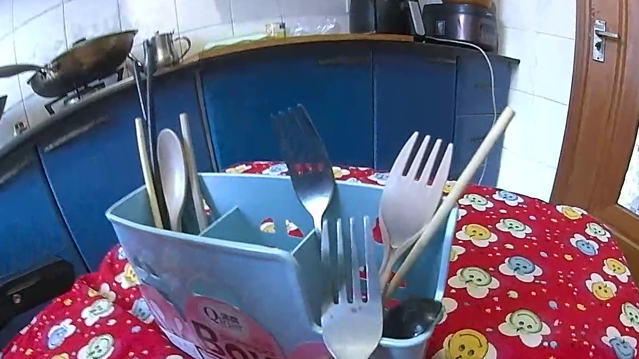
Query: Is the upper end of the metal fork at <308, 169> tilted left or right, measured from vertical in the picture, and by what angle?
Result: left by 16°
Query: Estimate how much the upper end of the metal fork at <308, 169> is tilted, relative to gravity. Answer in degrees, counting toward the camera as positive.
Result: -16
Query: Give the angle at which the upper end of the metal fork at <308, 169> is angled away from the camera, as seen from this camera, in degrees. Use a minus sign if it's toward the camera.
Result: -4
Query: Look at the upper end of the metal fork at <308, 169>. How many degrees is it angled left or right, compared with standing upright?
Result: left by 9°
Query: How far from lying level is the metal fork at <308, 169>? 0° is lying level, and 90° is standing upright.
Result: 72°
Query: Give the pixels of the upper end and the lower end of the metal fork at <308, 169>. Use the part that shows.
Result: <290, 107> and <325, 231>
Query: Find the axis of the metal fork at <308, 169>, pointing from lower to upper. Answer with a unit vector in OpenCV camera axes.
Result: (-0.26, -0.96, -0.11)
